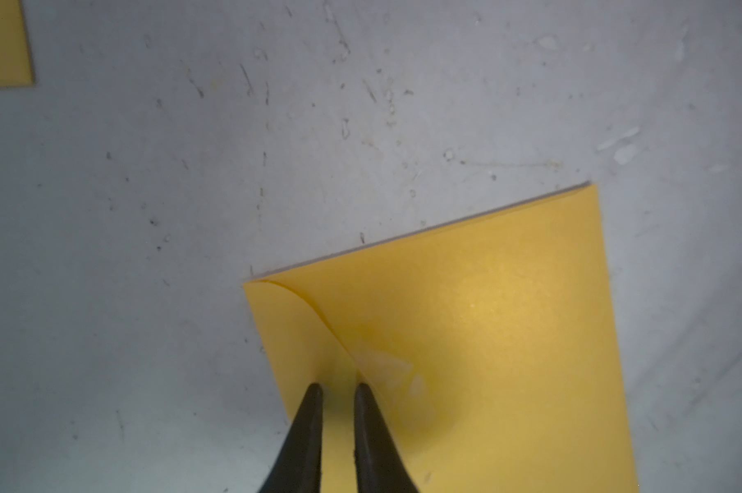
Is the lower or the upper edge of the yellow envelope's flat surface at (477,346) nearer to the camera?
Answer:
the upper edge
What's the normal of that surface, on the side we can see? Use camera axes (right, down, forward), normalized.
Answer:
(0.01, 0.18, -0.98)
